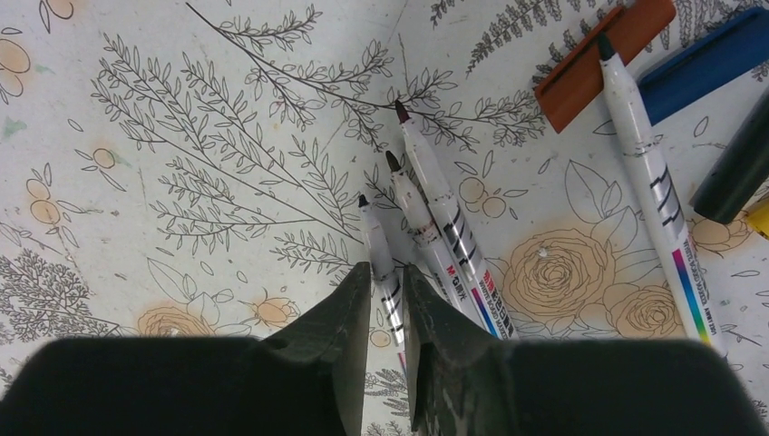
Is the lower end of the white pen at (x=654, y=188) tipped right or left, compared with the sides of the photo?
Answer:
Right
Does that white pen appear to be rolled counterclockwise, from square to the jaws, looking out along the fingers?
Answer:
Yes
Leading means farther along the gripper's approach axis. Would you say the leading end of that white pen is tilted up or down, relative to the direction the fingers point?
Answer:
Up
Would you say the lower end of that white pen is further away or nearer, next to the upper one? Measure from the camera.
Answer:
Further away
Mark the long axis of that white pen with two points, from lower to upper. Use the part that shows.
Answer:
(x=709, y=355) and (x=602, y=33)
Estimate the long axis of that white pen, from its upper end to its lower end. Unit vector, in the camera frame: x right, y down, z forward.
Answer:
x=0.51, y=0.79, z=0.34
